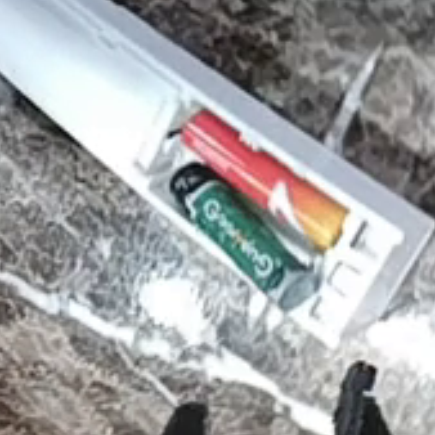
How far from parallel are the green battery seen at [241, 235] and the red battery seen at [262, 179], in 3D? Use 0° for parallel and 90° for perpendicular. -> 8 degrees
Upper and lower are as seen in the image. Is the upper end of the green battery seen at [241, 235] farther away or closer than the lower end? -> farther away
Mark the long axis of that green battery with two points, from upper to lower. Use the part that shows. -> [178, 171] and [305, 299]
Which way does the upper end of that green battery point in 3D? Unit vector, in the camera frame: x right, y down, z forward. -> x=-0.62, y=-0.64, z=0.45
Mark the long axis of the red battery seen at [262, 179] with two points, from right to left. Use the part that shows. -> [341, 234] and [184, 124]
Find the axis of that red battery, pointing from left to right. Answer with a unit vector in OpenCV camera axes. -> x=0.72, y=0.55, z=-0.43
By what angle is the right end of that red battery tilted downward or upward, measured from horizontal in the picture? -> down by 35 degrees
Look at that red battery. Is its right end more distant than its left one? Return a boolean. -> false
